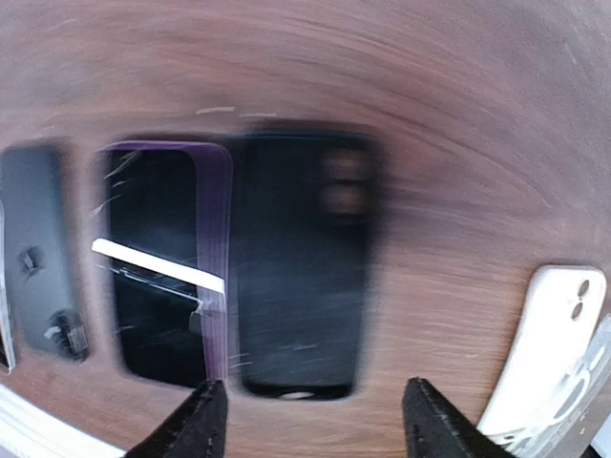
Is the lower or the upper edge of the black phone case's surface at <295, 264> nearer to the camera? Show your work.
Normal (right, down, forward): x=0.01, y=0.19, z=-0.98
Result: upper
